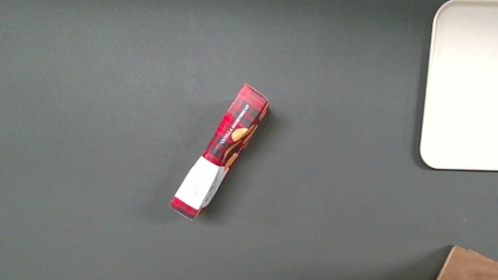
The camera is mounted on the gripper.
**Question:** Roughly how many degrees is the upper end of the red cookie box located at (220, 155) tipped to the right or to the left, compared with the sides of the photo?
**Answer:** 33 deg right.

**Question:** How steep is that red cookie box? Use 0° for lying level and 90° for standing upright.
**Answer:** 0 deg.

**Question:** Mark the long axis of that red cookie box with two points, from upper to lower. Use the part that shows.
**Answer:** (260, 93) and (181, 215)

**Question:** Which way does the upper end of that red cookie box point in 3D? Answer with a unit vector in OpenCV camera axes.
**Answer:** (0.56, -0.83, 0.03)

